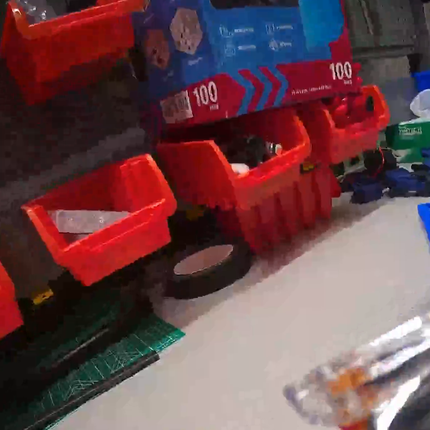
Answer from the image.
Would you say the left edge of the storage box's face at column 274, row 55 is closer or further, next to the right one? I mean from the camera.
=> Closer.
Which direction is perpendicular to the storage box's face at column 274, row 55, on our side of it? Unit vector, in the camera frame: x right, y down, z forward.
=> x=0.52, y=0.05, z=-0.85
